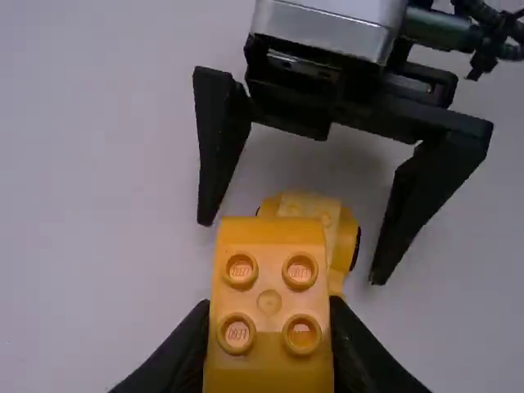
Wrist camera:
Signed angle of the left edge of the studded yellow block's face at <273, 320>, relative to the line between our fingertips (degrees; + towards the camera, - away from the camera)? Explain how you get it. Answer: Normal (right, down, forward): (-0.02, -0.44, -0.90)
Line between the fingertips: (1.00, -0.01, -0.03)
Result: 0
